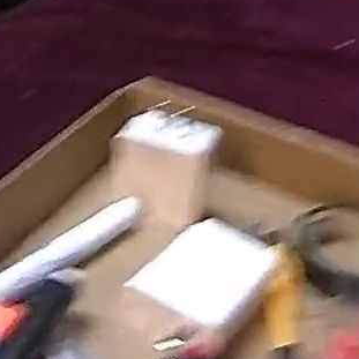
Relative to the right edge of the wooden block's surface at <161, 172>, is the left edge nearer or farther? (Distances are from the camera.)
farther
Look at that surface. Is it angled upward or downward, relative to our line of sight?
downward
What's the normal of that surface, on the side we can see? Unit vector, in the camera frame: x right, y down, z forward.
x=-0.31, y=0.48, z=-0.82
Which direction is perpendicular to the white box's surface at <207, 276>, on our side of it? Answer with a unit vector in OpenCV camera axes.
x=0.15, y=-0.78, z=-0.61
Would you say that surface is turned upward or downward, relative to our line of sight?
upward
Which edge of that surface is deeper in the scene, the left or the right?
the right edge
